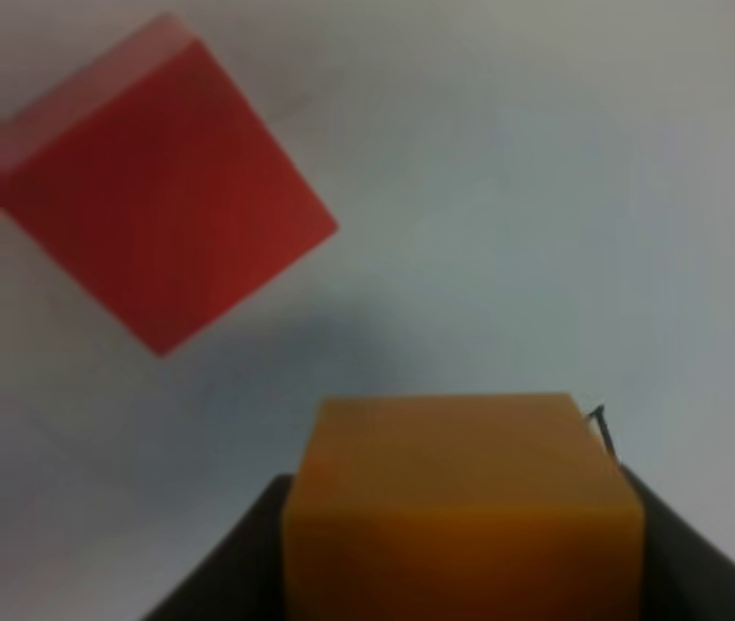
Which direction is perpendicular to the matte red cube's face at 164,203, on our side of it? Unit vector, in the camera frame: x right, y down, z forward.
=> [0.30, 0.42, -0.86]
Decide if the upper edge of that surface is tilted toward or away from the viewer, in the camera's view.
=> toward
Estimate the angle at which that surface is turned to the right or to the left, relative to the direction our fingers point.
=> 19° right
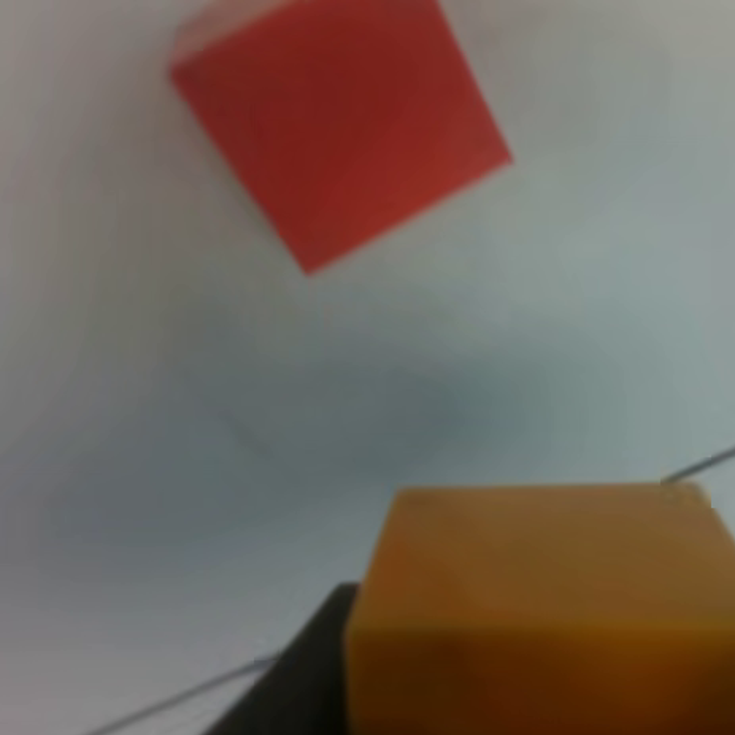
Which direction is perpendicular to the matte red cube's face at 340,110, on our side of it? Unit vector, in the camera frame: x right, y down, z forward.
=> [0.07, 0.49, -0.87]
